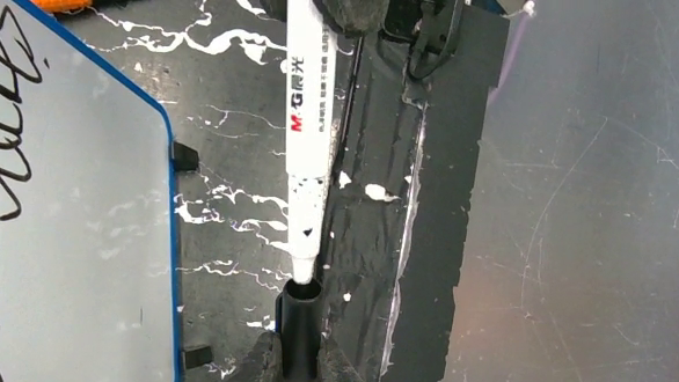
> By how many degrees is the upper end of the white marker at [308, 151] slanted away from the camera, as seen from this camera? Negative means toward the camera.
-18
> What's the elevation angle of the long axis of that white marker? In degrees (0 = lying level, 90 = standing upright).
32 deg
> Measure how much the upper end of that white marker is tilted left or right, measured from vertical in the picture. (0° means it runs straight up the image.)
2 deg right
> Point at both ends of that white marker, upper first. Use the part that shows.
[314, 0] and [303, 284]
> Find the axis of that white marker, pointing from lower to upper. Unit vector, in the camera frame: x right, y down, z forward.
(0.06, -0.93, -0.35)
